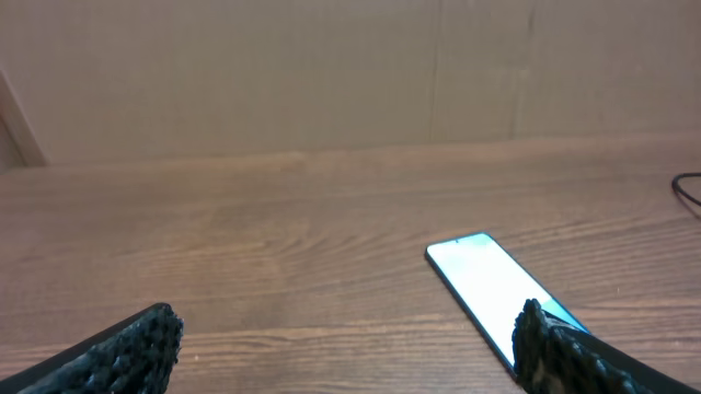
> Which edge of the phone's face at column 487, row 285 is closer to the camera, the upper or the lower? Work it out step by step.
Normal (right, down, forward): x=-0.06, y=-0.85, z=-0.53
Result: lower
